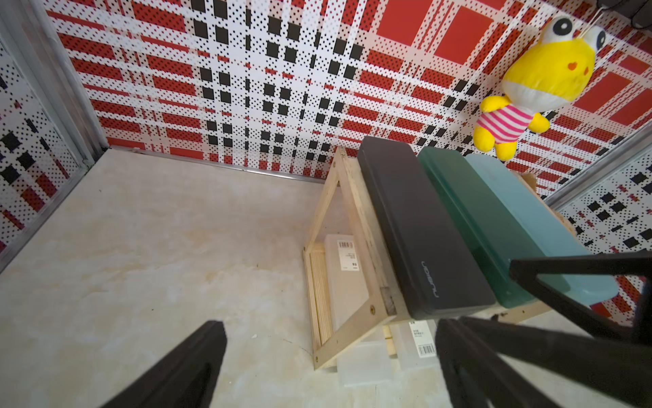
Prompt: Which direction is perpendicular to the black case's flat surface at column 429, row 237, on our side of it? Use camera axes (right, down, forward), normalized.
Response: x=0.23, y=-0.63, z=-0.74

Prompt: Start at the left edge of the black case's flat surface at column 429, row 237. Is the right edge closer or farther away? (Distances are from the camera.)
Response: farther away

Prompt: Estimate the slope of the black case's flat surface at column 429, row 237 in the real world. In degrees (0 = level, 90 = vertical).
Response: 3 degrees

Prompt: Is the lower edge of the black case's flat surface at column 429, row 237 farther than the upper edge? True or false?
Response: false

